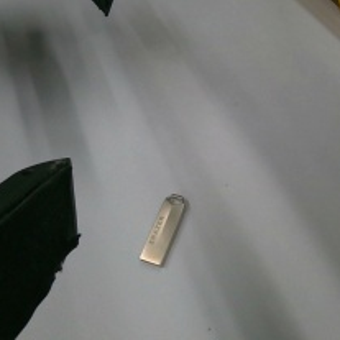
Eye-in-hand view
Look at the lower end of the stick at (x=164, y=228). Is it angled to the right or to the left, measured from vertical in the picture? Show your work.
Ends: lower (x=149, y=264); upper (x=179, y=194)
Result: left
